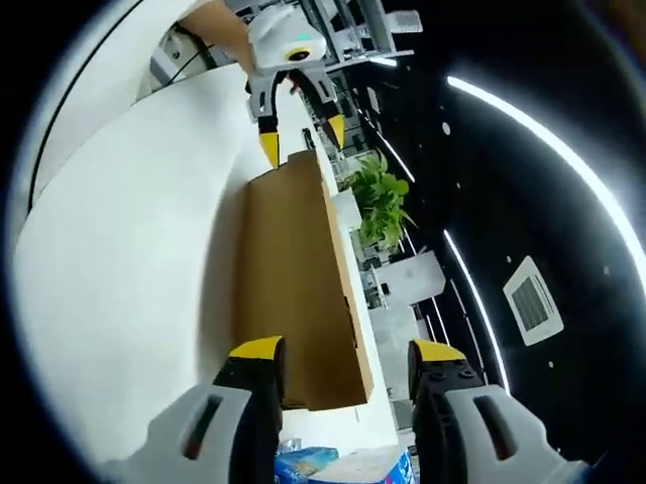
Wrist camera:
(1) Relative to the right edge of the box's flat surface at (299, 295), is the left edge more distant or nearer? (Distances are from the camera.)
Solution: more distant
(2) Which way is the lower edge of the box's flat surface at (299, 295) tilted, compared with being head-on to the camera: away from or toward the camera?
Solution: toward the camera
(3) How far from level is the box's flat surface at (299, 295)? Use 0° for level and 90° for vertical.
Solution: 88 degrees
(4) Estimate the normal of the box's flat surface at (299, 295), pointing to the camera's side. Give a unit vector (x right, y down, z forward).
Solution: (-0.41, -0.51, -0.76)
